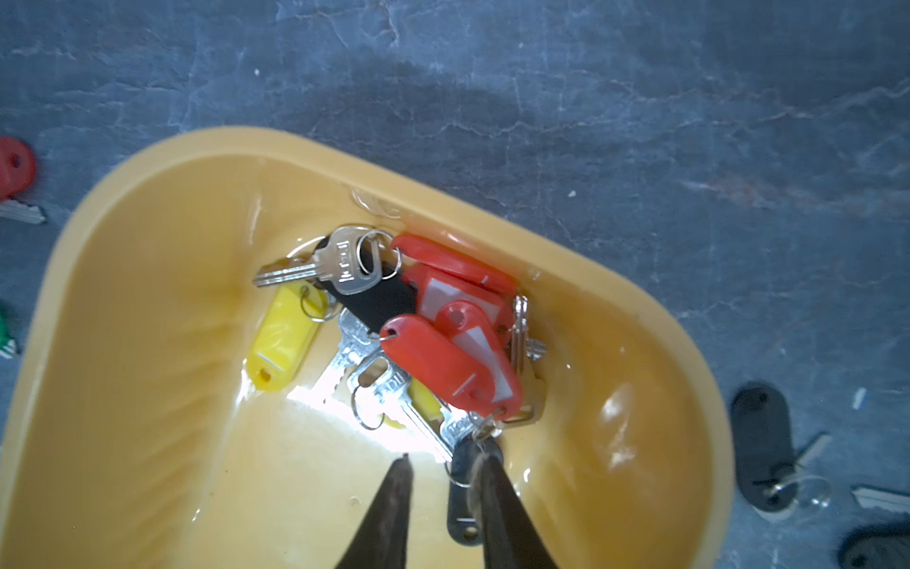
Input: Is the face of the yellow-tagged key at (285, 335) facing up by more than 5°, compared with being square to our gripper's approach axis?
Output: Yep
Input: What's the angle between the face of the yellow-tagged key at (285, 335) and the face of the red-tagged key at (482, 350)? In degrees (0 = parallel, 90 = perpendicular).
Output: 5°
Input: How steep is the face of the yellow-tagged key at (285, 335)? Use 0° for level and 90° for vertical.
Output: 6°
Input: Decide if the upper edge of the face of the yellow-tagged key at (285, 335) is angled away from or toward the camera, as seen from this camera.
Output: Toward the camera
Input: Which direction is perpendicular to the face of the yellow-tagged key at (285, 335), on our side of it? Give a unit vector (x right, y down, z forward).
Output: x=0.07, y=0.15, z=-0.99
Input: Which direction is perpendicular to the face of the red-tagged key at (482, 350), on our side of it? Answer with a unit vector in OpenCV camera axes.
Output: x=0.00, y=0.08, z=-1.00
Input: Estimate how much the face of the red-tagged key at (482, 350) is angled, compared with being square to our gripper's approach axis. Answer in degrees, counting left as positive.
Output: 1
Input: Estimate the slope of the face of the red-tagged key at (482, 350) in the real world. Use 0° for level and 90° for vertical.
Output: 1°
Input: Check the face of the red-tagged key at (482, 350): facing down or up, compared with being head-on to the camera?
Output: Down
